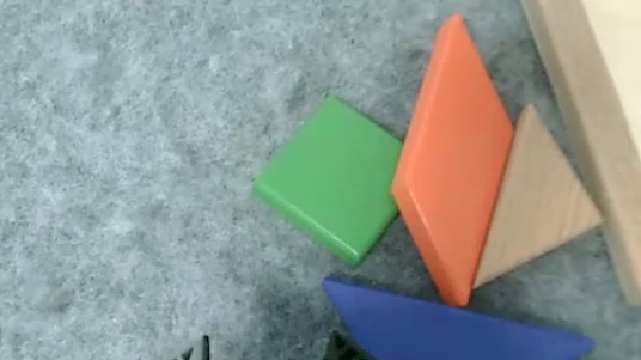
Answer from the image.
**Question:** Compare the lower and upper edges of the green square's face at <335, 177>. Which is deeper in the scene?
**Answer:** Upper

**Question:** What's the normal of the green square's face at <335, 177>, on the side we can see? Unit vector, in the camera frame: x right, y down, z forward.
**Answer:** (-0.04, -0.37, -0.93)

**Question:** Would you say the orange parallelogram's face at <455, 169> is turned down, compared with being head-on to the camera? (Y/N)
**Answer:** N

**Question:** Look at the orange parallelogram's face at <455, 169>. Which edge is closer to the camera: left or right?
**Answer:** Left

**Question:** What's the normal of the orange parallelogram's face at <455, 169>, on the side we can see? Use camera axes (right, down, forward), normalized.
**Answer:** (0.51, -0.19, -0.84)

